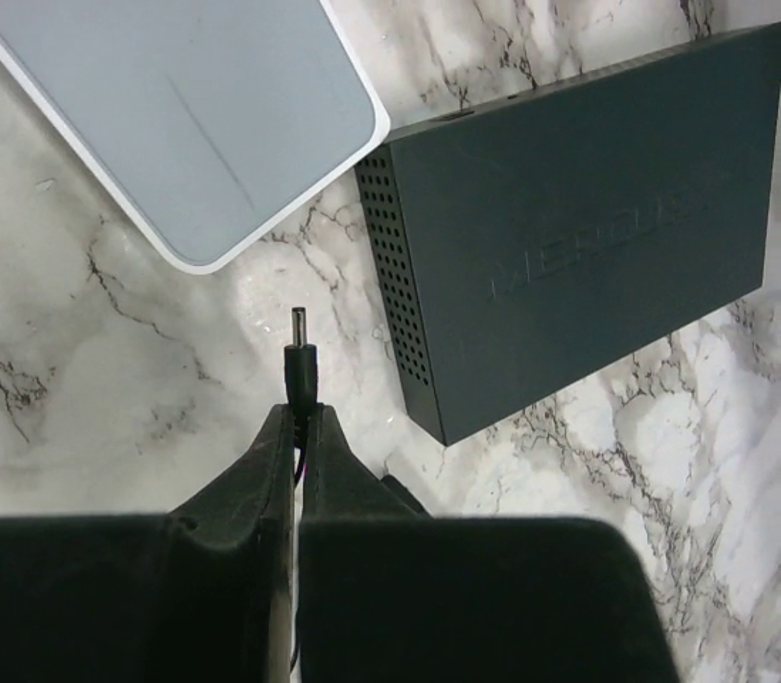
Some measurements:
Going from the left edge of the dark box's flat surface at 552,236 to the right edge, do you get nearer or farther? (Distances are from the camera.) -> farther
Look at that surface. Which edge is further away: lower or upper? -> lower
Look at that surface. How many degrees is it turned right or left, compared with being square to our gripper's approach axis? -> right by 26°
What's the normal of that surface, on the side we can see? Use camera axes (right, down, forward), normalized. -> [0.48, 0.29, -0.83]
